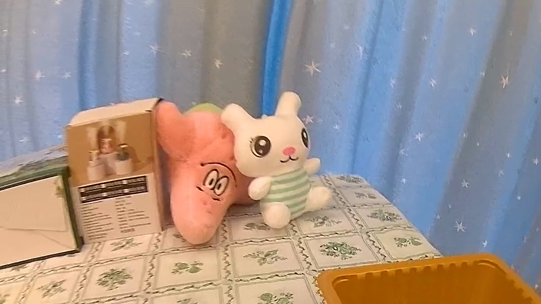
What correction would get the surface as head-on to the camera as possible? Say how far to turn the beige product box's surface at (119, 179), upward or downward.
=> Turn it up by 18 degrees.
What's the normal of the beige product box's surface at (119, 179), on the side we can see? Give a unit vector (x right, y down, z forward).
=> (0.15, 0.25, -0.96)
